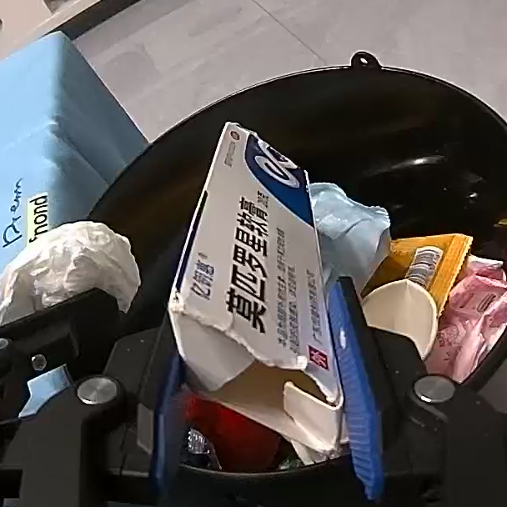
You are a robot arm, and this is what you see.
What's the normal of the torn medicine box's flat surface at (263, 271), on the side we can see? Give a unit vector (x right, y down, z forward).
(0.43, -0.64, -0.63)

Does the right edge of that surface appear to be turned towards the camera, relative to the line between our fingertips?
No.

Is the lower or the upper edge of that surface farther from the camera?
The upper edge.

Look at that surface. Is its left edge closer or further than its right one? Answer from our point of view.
Closer.

